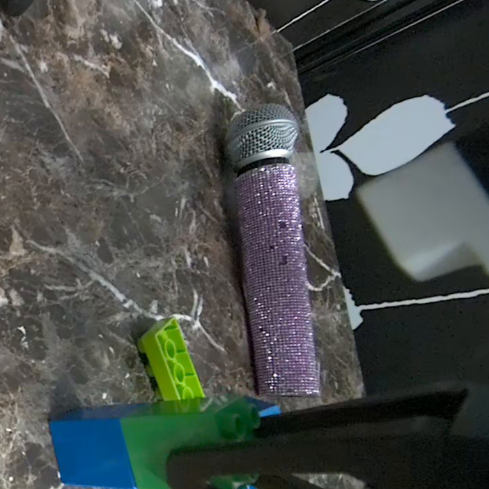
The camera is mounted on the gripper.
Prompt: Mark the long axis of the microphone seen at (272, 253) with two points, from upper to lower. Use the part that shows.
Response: (256, 107) and (286, 395)

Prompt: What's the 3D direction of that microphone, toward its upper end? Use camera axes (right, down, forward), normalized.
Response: x=-0.13, y=-0.95, z=0.30

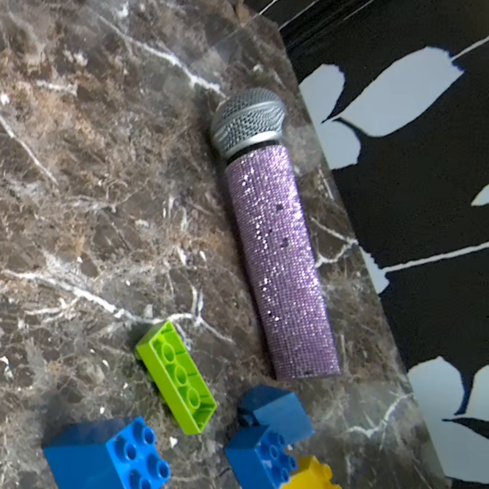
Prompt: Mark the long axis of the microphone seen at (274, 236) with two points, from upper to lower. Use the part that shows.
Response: (242, 91) and (306, 378)

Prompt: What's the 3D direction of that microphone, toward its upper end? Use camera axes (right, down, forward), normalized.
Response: x=-0.23, y=-0.94, z=0.26

